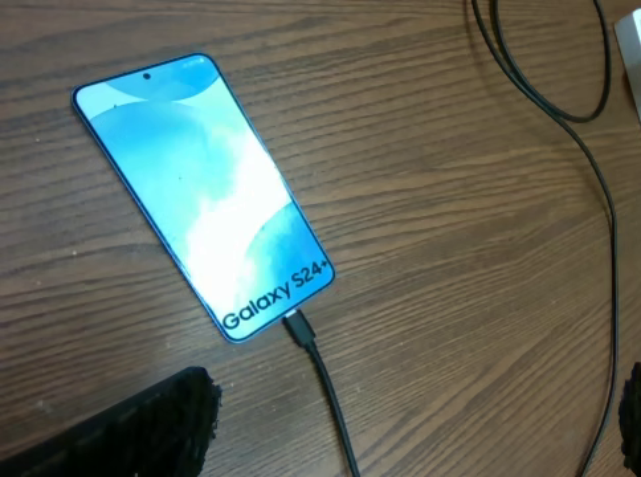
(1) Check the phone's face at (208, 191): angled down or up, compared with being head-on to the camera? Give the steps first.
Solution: Normal (right, down, forward): (0.28, -0.08, -0.96)
Result: up
